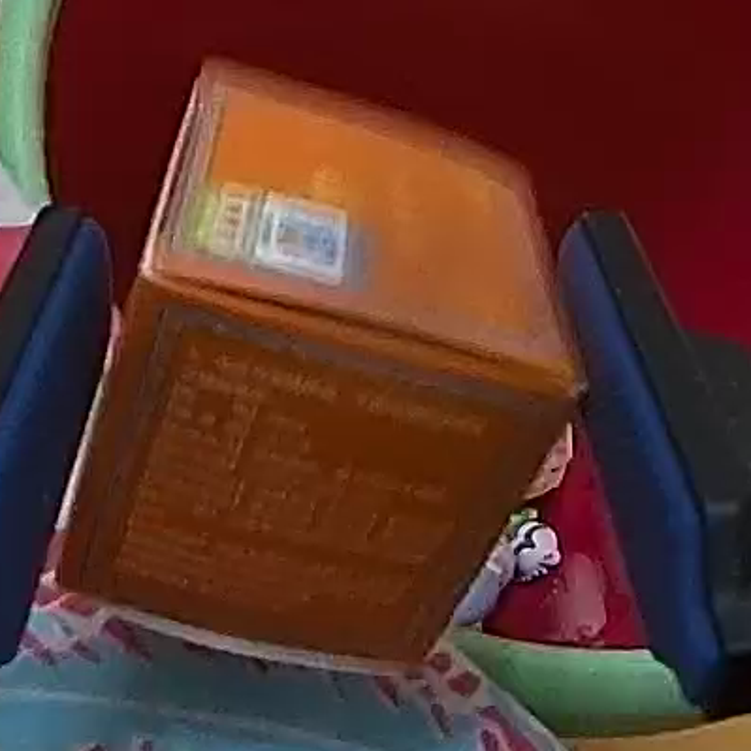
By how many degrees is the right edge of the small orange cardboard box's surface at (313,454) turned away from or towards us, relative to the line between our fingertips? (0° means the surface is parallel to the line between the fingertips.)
towards by 2°
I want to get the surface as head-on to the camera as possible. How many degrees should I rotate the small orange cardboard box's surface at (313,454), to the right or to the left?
turn it right by 4°
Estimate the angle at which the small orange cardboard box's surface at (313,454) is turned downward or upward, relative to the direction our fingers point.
down by 1°
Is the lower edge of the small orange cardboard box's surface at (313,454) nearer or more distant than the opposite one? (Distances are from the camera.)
more distant
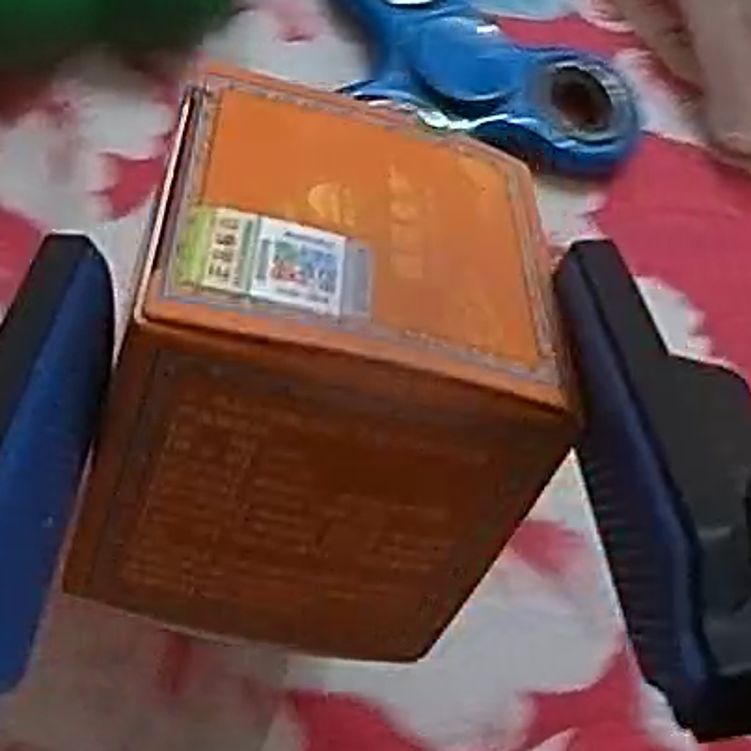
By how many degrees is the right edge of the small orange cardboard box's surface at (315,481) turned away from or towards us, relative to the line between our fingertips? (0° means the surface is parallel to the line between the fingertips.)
0°
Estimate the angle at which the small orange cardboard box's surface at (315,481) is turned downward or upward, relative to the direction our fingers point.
down by 8°
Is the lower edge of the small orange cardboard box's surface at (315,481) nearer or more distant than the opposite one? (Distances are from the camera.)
more distant
